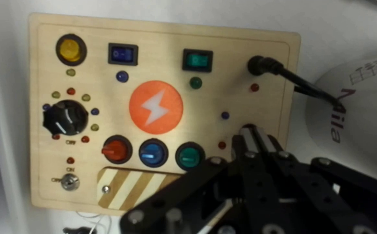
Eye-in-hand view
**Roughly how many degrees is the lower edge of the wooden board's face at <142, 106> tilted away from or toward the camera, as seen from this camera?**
Away by 6 degrees.

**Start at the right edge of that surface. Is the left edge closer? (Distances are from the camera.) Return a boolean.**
False

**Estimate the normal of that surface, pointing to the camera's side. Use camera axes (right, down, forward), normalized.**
[-0.13, 0.15, -0.98]

